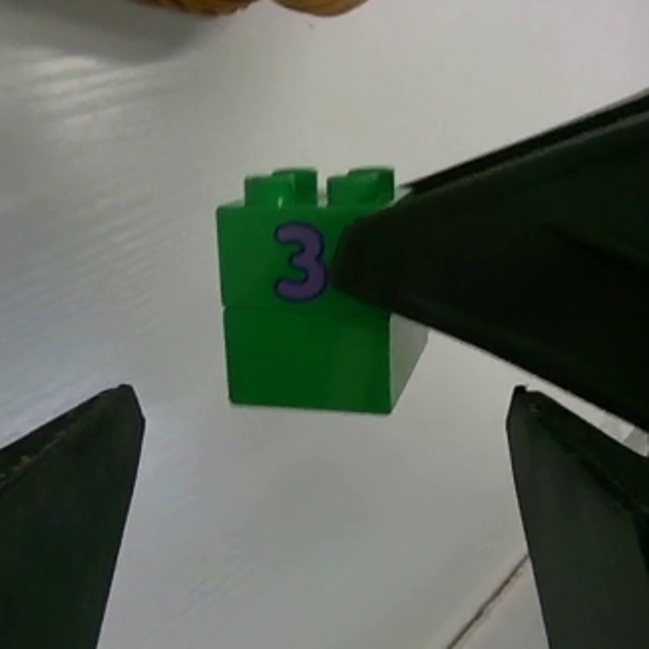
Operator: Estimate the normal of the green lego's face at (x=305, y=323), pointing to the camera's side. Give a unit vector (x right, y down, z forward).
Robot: x=-0.26, y=0.34, z=-0.90
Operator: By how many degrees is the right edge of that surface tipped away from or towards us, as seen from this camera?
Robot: 18 deg towards us
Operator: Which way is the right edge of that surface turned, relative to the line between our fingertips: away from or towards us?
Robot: towards us
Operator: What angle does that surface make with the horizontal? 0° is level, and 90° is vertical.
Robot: 61 deg
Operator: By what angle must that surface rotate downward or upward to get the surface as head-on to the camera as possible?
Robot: turn it 20 deg upward
